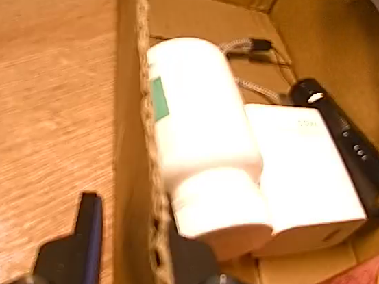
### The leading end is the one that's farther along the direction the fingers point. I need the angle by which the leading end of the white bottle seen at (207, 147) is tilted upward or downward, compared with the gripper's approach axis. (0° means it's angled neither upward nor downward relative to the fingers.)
38 degrees up.

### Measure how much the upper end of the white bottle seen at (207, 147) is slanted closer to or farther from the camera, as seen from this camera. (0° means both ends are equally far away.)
31 degrees farther.

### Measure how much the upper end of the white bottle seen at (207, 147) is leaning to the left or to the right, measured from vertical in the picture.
12 degrees left.

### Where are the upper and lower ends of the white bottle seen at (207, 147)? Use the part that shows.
(182, 36) and (228, 259)

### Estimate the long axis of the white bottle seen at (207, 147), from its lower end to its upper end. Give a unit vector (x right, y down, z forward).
[-0.16, -0.85, 0.49]

